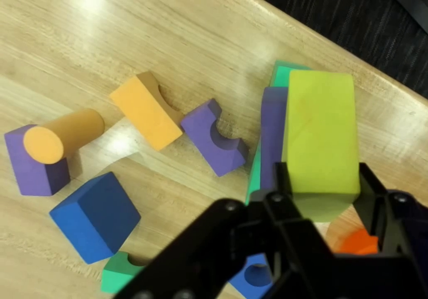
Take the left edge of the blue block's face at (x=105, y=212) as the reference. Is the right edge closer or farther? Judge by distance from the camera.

farther

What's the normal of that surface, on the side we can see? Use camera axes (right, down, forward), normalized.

x=0.88, y=-0.36, z=-0.30

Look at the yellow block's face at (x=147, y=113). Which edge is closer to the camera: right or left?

the right edge

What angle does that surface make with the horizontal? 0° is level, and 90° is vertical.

3 degrees

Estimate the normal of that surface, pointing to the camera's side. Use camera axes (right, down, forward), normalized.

x=-0.18, y=0.31, z=-0.93

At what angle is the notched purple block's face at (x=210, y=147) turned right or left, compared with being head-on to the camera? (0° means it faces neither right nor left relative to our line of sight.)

12 degrees left

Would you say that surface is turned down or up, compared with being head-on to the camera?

down

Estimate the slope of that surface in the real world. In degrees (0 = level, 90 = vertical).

1 degree

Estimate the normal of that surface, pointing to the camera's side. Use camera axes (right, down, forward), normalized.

x=-0.18, y=0.34, z=-0.92

